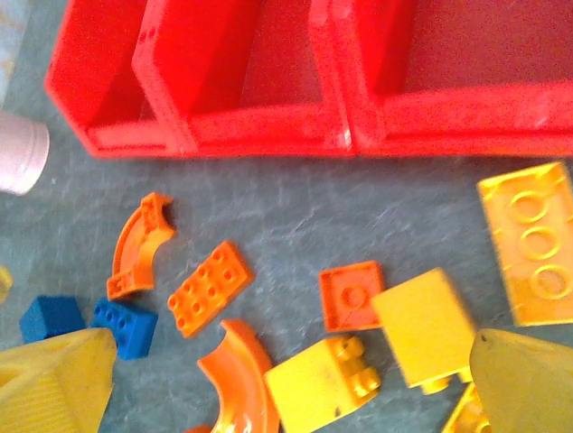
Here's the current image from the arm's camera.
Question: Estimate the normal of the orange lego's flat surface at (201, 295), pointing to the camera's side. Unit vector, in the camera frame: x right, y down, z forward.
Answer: x=-0.46, y=-0.18, z=-0.87

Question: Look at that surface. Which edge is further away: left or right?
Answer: The left edge.

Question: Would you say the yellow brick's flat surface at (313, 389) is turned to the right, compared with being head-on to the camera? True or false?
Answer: False.

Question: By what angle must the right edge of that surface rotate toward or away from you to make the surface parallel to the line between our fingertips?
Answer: Turn it 29° away from me.

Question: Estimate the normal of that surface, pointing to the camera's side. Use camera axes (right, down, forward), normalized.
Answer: x=-0.51, y=-0.21, z=-0.84

